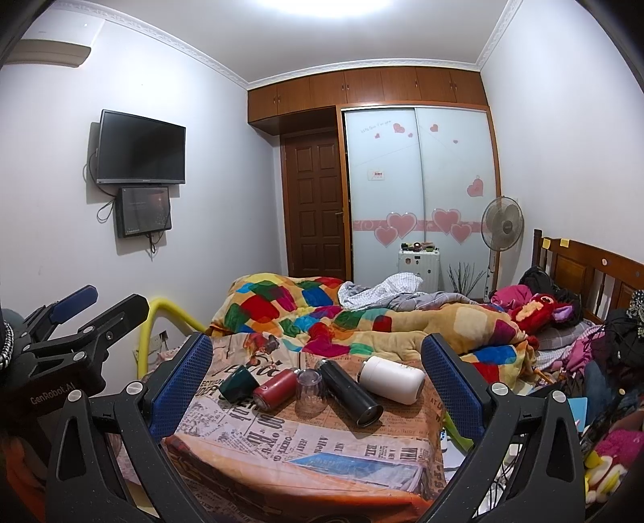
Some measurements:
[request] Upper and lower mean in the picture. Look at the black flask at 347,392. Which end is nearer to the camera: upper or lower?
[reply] Lower.
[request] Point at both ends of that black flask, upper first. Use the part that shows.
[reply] 321,360 and 374,423
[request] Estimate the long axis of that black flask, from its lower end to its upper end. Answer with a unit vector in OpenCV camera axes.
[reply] x=-0.44, y=-0.23, z=0.87
